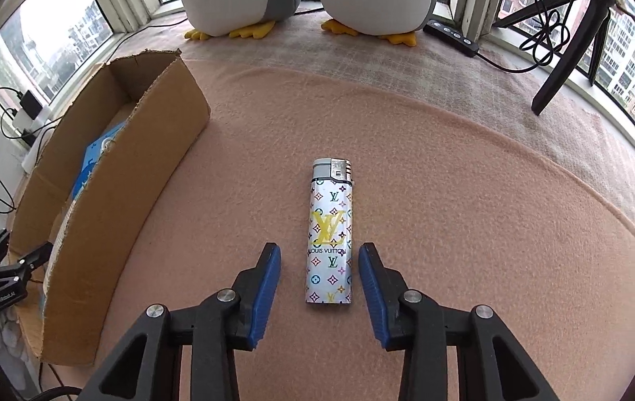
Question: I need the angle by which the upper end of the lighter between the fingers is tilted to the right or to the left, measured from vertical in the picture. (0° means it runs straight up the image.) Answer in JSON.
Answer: {"direction": "right", "degrees": 2}

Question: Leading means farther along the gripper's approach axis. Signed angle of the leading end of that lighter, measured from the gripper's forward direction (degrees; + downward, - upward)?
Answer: -51

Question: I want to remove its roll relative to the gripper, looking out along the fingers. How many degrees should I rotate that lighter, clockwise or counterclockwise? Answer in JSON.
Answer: {"turn": "CCW", "degrees": 3}

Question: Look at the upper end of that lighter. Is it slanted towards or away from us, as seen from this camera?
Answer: away

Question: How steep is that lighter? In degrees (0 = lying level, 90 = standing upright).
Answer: 2 degrees

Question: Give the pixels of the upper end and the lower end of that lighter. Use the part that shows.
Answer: (332, 158) and (326, 304)

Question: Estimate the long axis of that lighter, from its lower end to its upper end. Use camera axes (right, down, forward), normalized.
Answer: [0.05, -0.93, 0.36]

